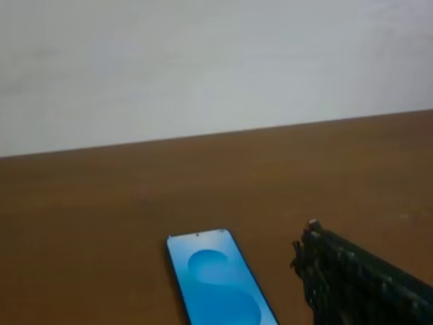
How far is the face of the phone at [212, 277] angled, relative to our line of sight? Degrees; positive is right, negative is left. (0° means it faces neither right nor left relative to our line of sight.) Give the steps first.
Normal (right, down, forward): (0.02, -0.84, -0.55)
Result: 3
